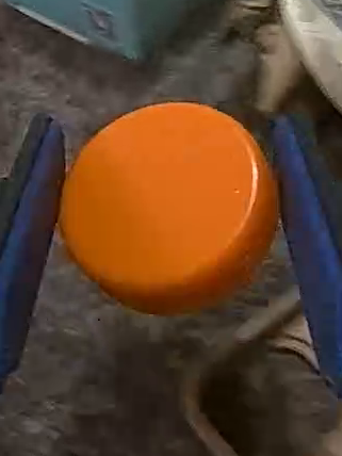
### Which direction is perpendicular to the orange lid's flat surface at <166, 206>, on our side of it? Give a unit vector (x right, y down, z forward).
x=-0.18, y=-0.37, z=-0.91

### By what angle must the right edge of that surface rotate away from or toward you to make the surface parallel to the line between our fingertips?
Turn it away from me by 12 deg

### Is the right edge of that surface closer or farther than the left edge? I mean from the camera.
Closer

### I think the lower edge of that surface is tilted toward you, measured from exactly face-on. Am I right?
Yes

